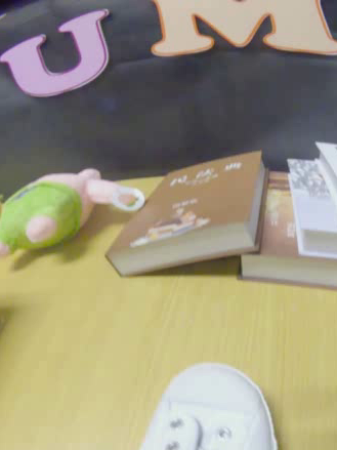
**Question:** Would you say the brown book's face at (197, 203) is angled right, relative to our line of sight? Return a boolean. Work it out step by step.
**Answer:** Normal (right, down, forward): x=-0.44, y=-0.81, z=-0.38
Result: false

